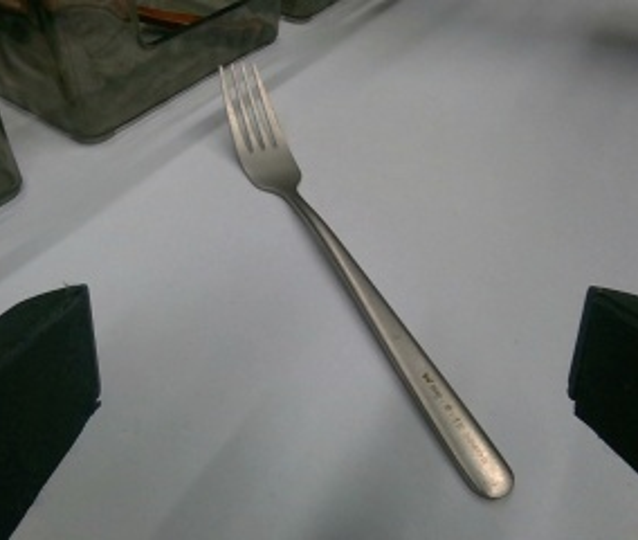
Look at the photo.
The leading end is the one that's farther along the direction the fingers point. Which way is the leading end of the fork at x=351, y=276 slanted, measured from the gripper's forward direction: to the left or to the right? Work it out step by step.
Ends: upper x=210, y=74; lower x=504, y=496
Axis, lower to upper (right, down, forward): [-0.47, -0.72, 0.51]
Fingers: [-0.06, -0.30, 0.95]
Result: Left.
